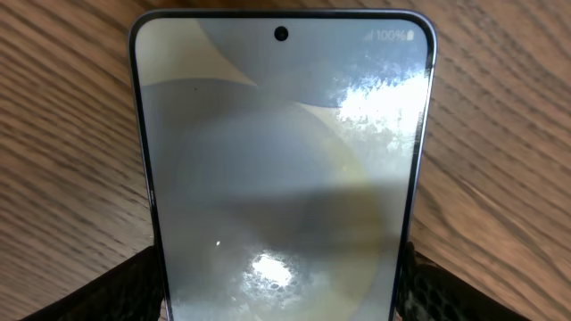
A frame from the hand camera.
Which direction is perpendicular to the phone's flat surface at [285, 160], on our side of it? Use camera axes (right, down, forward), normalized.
(0.02, 0.28, -0.96)
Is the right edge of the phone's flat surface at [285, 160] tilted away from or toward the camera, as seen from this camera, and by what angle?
Away by 1 deg.
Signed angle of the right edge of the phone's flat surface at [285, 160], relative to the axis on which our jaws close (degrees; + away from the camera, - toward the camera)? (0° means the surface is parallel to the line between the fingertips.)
1
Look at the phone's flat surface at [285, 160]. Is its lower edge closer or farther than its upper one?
Farther.
